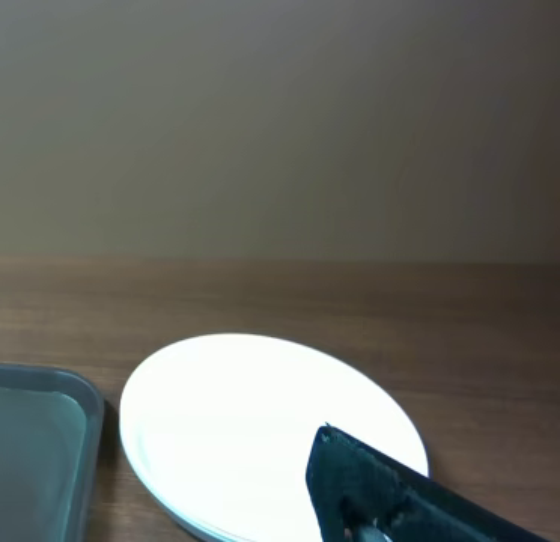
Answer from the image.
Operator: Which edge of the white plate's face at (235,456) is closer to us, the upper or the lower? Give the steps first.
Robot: Normal (right, down, forward): x=0.14, y=-0.90, z=-0.42
Result: lower
